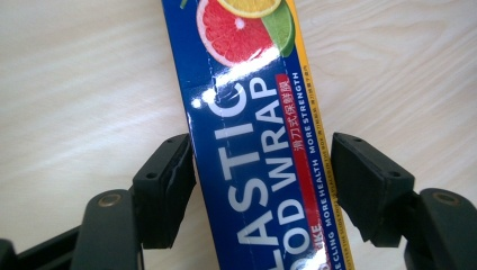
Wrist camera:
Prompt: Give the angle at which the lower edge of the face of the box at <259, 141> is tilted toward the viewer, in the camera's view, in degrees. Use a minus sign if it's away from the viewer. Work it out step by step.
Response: Normal (right, down, forward): [0.11, -0.08, -0.99]
Result: 3

